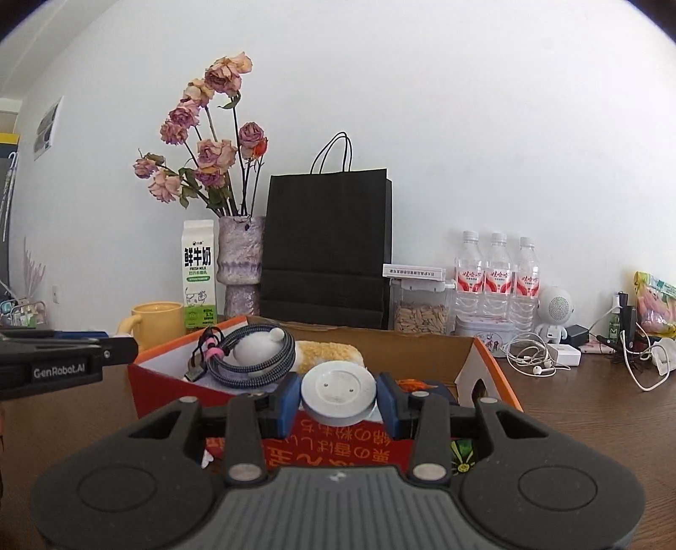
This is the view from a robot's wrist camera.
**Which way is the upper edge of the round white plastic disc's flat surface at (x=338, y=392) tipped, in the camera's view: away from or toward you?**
Away from me

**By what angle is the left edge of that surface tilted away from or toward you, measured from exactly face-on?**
6° away from me

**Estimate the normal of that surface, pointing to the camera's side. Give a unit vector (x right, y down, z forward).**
x=-0.08, y=-0.85, z=-0.52

